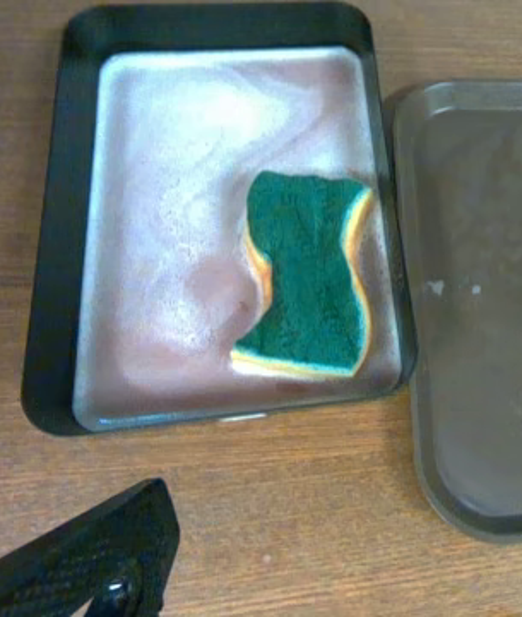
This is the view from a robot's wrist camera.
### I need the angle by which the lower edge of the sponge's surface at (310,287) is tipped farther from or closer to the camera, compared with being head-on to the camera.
25° closer

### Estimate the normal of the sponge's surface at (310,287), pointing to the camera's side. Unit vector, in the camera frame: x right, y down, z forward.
x=-0.09, y=-0.39, z=-0.92

